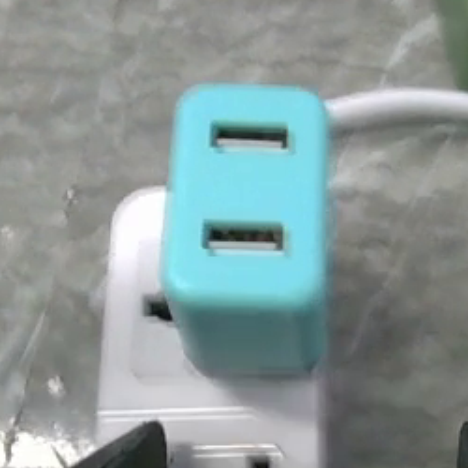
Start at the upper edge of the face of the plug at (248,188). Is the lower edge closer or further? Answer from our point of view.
Closer.
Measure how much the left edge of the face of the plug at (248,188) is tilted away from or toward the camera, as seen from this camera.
7° away from the camera.
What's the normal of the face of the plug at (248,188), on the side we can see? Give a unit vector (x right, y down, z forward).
[-0.12, -0.46, -0.88]
